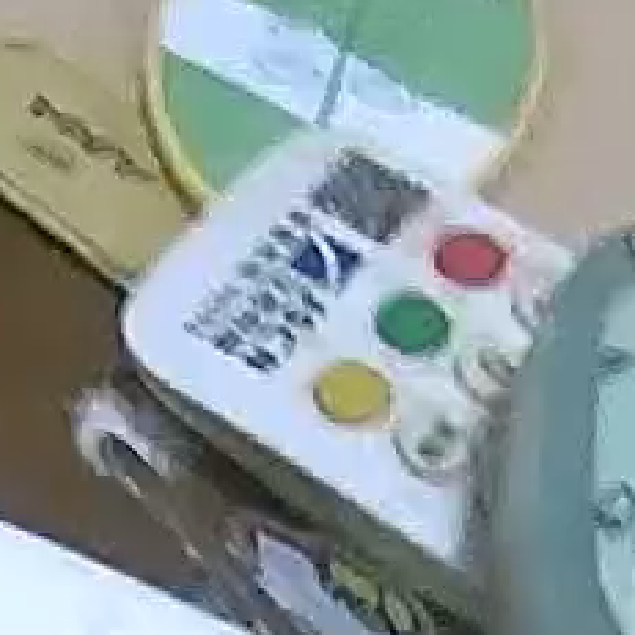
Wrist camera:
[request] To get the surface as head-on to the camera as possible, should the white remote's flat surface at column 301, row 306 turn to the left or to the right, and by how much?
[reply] Turn it 5 degrees to the left.
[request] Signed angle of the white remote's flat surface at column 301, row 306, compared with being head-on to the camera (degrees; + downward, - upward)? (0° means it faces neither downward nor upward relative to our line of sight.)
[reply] -38
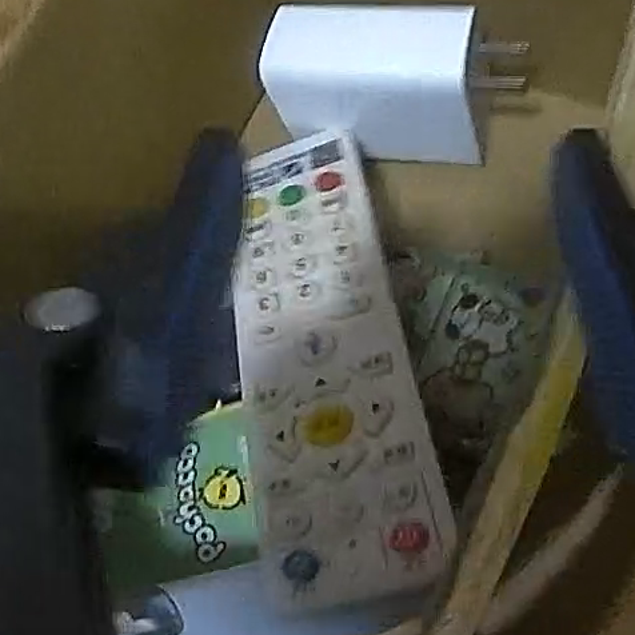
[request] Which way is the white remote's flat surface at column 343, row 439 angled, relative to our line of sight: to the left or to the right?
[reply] To the left.
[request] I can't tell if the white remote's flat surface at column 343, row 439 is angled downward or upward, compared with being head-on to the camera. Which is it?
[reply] Upward.
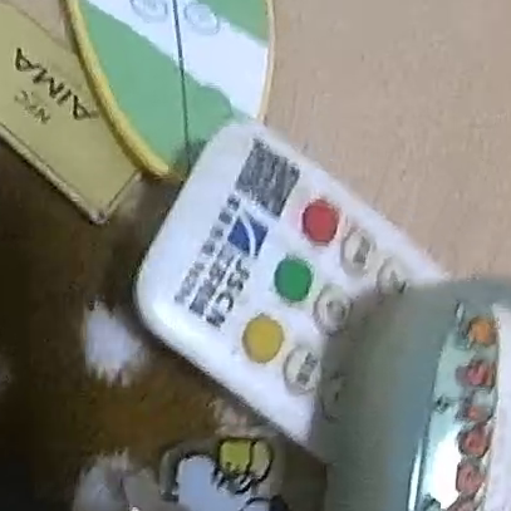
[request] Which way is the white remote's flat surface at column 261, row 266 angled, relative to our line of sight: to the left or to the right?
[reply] To the right.
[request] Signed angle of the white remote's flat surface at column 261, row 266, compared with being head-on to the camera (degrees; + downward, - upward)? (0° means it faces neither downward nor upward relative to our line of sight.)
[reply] -13
